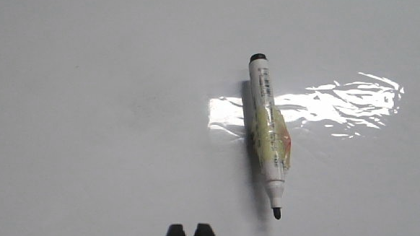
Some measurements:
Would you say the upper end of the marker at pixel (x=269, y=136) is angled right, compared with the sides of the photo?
Nope.

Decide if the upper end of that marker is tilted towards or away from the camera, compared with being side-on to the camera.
Away.

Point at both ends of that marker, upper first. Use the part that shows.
(x=256, y=53) and (x=282, y=218)

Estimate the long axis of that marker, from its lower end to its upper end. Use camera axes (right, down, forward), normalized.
[-0.09, -0.92, 0.39]

